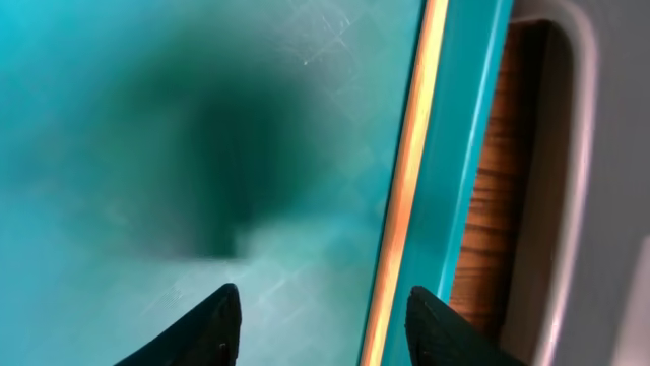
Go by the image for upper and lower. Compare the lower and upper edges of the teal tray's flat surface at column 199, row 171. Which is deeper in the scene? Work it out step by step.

Normal (right, down, forward): x=0.16, y=0.24, z=-0.96
Result: The lower edge

